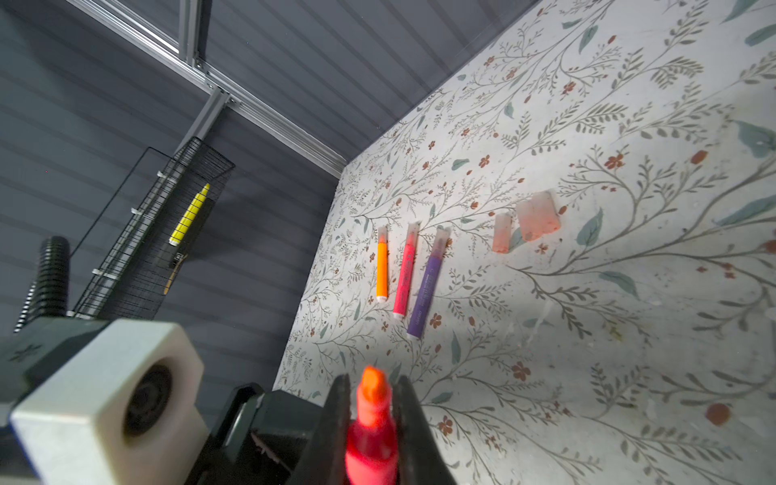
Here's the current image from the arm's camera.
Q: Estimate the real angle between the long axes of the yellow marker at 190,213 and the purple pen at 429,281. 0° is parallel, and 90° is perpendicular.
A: 10 degrees.
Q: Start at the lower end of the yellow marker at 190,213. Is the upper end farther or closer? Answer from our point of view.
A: Farther.
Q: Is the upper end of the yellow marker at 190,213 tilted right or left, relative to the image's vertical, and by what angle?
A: Right by 31 degrees.
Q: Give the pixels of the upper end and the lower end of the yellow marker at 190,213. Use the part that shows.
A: 208,183 and 171,245
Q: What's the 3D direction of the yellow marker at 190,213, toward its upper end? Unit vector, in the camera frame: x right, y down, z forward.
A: (0.25, -0.88, 0.40)
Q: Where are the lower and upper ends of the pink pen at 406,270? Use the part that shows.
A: 398,319 and 414,222
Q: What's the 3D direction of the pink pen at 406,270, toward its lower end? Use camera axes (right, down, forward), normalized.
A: (-0.20, 0.89, -0.41)
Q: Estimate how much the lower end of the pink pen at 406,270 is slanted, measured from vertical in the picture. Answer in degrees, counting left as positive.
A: 10
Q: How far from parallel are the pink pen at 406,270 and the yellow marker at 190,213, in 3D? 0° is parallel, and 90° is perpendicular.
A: 3 degrees.
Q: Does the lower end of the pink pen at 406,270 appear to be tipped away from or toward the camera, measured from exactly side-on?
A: Toward the camera.
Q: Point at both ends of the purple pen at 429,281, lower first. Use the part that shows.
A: 413,336 and 444,228
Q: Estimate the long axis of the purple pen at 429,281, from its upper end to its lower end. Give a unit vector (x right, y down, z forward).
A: (-0.32, 0.91, -0.25)
